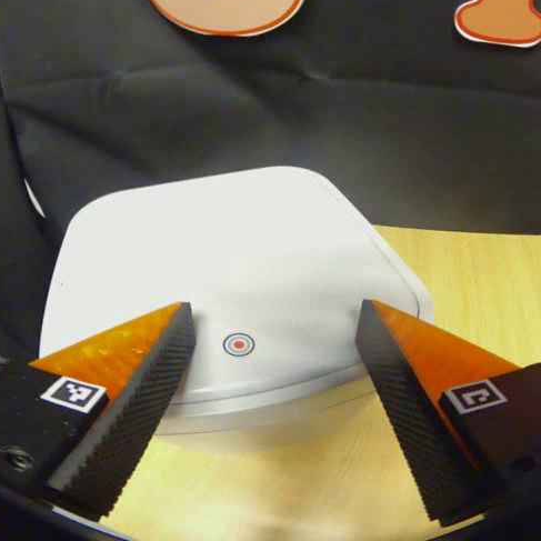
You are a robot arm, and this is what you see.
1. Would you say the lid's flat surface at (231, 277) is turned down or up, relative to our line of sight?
Up
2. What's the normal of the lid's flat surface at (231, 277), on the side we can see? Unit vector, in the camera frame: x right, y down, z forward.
[-0.02, -0.61, -0.79]
